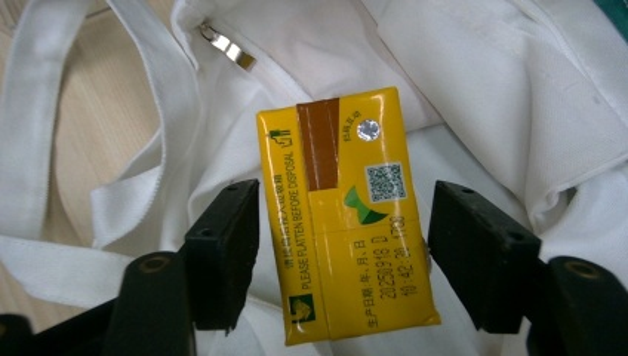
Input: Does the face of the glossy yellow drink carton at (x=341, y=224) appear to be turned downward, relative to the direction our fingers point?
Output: no
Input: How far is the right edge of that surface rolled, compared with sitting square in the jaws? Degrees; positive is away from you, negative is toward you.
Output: -3
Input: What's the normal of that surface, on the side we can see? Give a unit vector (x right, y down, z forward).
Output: [-0.05, -0.08, -1.00]
